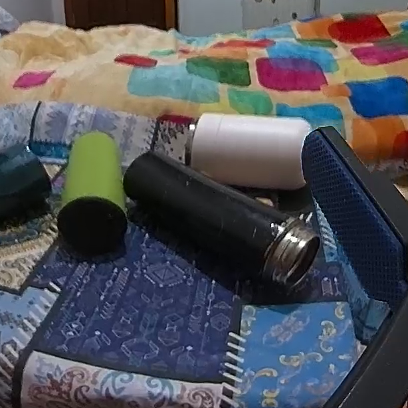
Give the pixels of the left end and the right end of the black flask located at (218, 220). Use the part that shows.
(128, 167) and (311, 266)

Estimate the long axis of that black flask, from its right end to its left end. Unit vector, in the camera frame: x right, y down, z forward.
(-0.72, -0.42, 0.55)

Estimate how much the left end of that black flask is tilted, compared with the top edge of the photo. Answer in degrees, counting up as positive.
28

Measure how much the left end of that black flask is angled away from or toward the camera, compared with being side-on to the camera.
Away by 33 degrees

